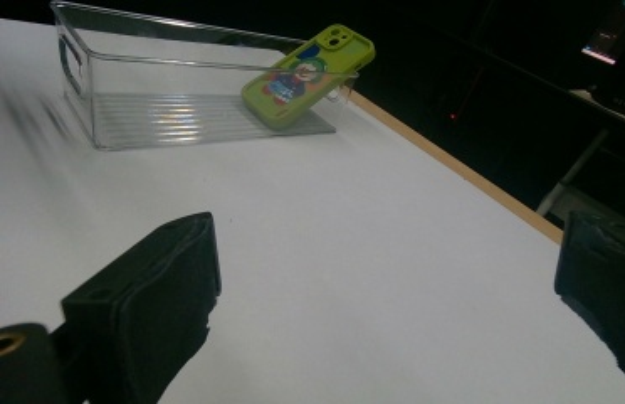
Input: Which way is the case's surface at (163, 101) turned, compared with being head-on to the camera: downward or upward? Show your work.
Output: Normal (right, down, forward): [0.54, 0.74, -0.41]
Result: Downward.
